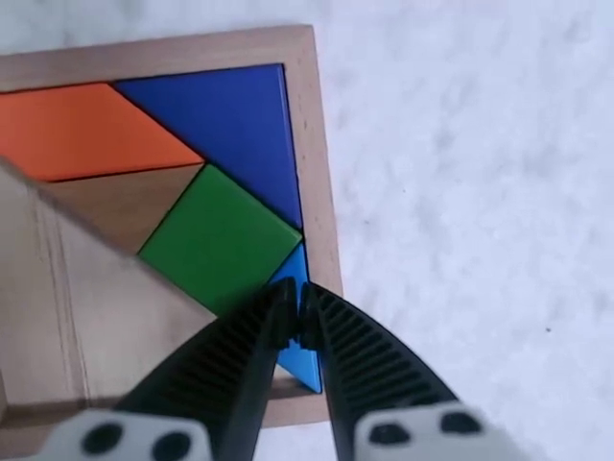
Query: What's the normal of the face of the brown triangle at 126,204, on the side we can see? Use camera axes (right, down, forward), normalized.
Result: (0.02, 0.15, -0.99)
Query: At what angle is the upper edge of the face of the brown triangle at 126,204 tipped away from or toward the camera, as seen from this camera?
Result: toward by 6 degrees
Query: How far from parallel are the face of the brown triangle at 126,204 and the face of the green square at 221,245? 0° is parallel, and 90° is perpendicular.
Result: 1 degree
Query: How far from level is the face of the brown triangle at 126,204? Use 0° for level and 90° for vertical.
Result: 3 degrees
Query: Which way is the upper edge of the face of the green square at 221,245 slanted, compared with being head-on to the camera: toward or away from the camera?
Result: toward
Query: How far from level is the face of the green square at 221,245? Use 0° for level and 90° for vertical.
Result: 2 degrees
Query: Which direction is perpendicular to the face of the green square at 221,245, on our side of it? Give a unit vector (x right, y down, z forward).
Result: (0.03, 0.14, -0.99)
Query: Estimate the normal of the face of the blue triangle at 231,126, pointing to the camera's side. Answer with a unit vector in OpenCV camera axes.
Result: (0.06, 0.09, -0.99)
